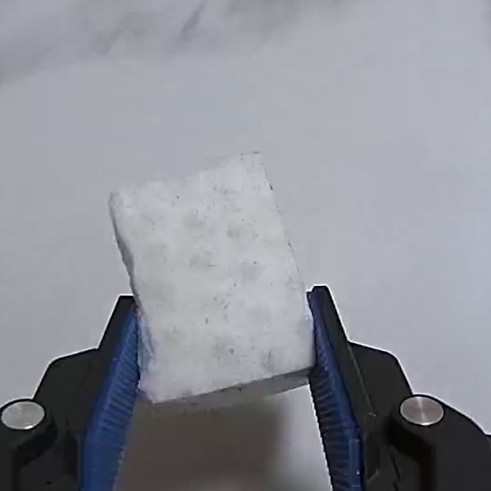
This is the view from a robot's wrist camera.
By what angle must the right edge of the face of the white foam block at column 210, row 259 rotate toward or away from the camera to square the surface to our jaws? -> turn it toward the camera by 4°
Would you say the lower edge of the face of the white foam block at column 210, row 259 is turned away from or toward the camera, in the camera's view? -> toward
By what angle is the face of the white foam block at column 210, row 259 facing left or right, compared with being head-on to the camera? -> right by 4°
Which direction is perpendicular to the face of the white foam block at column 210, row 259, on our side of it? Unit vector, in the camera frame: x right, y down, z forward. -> [0.11, -0.46, -0.88]
